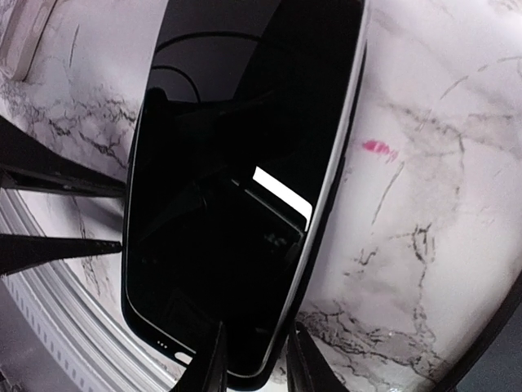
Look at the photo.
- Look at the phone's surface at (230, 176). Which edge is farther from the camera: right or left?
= the left edge
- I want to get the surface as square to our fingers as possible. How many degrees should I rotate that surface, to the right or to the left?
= turn it 22 degrees to the right
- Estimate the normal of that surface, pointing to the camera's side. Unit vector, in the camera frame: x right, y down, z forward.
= x=-0.33, y=0.14, z=-0.93
